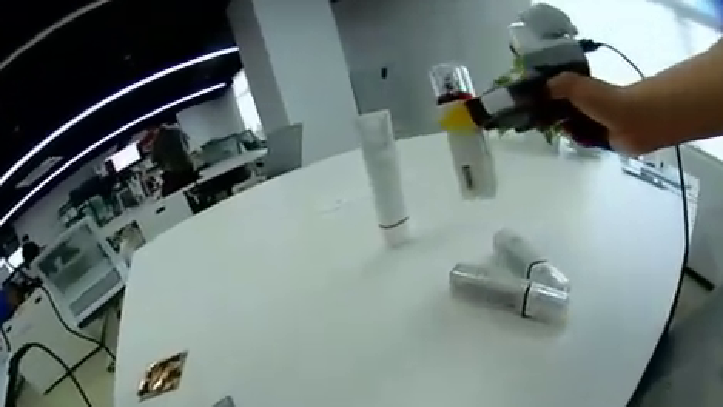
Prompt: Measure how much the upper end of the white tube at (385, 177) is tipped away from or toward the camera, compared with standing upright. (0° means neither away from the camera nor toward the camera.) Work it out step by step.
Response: Ends: upper (372, 112); lower (395, 244)
Axis, lower to upper (right, down, forward): [-0.18, -0.94, -0.28]
Up: [-0.19, -0.93, -0.31]
Result: 2° away from the camera

